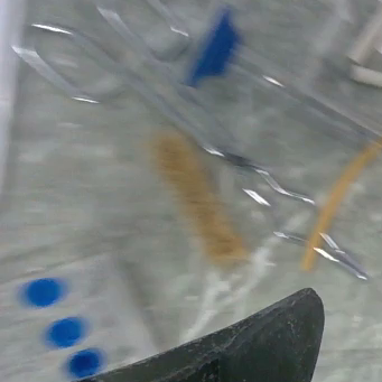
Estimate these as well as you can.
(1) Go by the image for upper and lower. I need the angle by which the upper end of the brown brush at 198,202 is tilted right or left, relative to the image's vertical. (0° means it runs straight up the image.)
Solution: 27° left
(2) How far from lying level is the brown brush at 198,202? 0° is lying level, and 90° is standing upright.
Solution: 1°
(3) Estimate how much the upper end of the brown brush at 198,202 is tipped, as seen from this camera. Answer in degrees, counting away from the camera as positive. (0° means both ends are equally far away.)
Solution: 2
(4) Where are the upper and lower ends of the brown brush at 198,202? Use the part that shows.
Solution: 163,133 and 231,265
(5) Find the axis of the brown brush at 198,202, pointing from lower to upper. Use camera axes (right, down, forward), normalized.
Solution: [-0.40, -0.92, 0.05]
